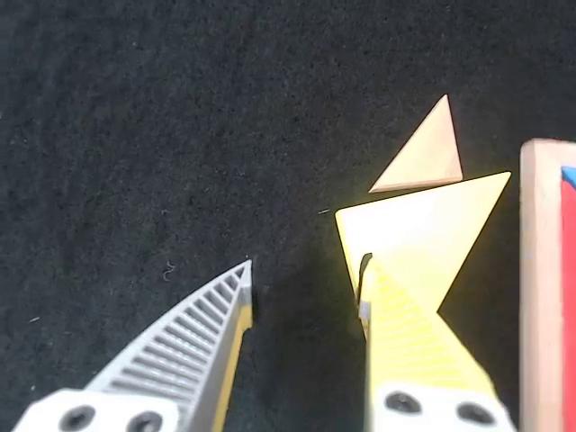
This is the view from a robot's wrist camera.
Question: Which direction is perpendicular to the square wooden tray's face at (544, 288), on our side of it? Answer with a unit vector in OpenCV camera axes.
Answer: [-0.03, -0.15, -0.99]

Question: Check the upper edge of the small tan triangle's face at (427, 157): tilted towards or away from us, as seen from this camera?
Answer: away from us

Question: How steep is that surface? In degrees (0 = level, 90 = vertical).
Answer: 1 degree

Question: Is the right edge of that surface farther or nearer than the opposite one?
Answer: farther

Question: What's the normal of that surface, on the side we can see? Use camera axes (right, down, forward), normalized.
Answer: [0.08, -0.14, -0.99]

